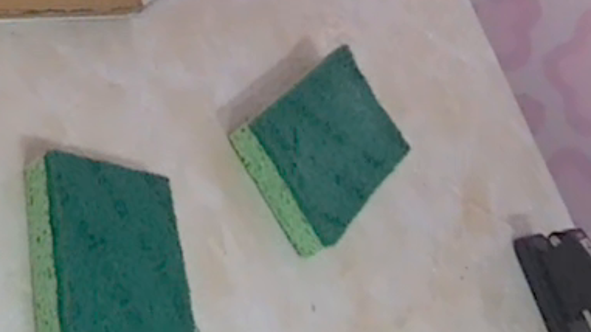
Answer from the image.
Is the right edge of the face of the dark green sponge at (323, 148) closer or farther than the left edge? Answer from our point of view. Farther
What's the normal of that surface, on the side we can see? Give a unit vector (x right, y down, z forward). [0.71, -0.38, -0.59]
